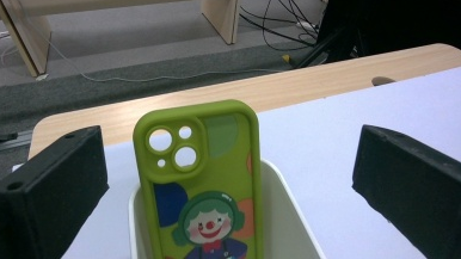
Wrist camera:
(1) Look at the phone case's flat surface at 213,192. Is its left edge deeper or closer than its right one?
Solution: closer
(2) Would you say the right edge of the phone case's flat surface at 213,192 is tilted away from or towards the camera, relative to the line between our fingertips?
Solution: away from the camera
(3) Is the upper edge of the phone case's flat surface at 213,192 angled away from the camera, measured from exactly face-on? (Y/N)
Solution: N
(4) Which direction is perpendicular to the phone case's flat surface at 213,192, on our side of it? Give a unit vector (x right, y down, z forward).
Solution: x=0.34, y=0.27, z=-0.90
